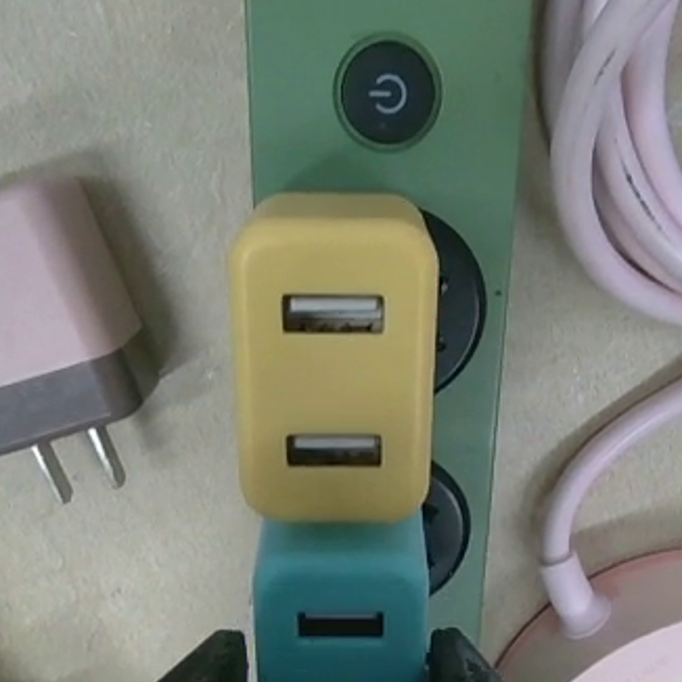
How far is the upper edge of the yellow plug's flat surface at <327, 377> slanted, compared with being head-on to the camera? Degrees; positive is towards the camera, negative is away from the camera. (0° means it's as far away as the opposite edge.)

16

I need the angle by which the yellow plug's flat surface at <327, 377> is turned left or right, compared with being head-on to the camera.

2° left.

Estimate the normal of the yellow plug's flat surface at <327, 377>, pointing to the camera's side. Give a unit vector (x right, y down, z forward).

x=-0.02, y=0.23, z=-0.97

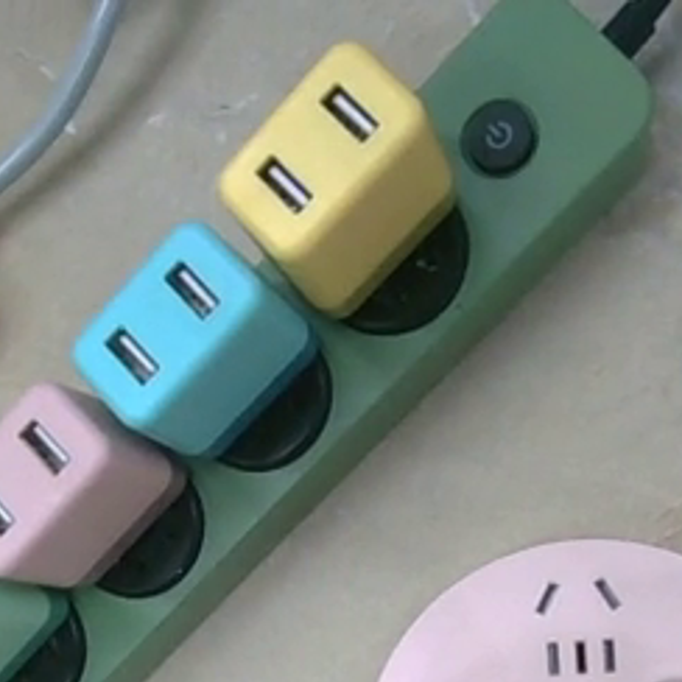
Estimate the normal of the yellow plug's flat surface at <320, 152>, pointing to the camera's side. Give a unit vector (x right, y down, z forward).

x=-0.24, y=-0.25, z=-0.94

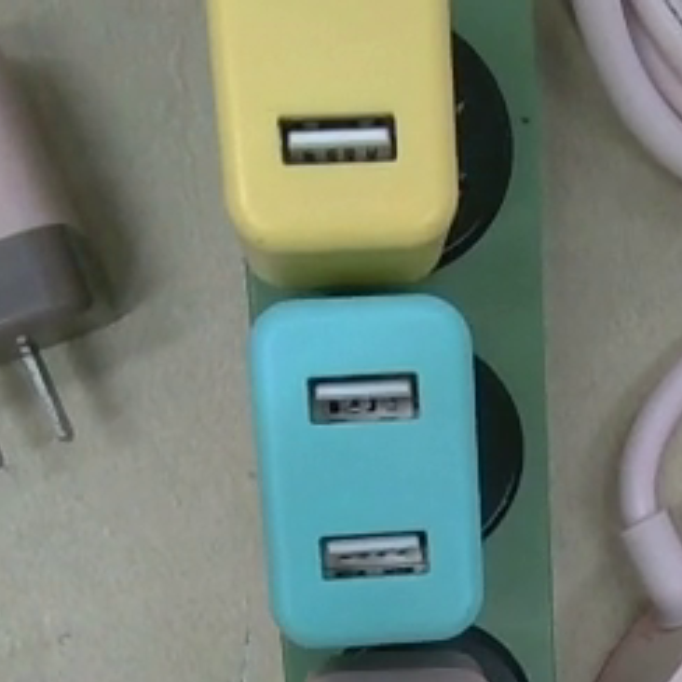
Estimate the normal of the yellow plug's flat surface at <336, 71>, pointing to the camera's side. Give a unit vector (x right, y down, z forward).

x=0.00, y=-0.04, z=-1.00

